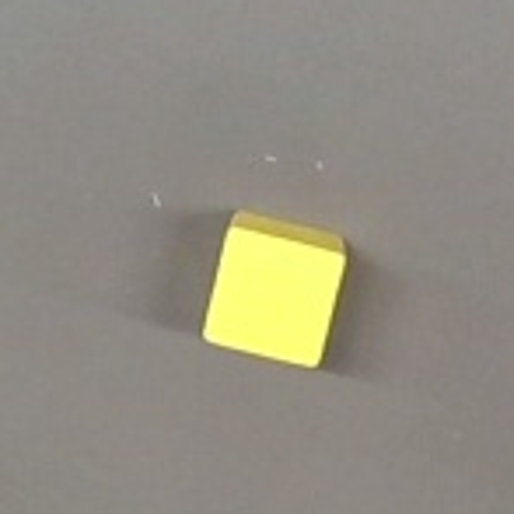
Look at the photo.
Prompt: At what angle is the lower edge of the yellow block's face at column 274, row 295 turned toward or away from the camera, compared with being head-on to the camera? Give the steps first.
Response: Normal (right, down, forward): x=-0.07, y=0.07, z=-0.99
Result: away by 6°

